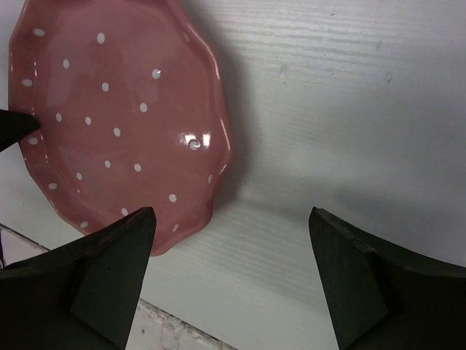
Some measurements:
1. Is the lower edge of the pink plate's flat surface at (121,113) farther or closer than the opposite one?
farther
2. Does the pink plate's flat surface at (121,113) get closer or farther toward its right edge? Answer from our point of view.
closer
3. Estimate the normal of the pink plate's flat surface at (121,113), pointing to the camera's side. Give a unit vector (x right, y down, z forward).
[-0.40, 0.27, -0.88]
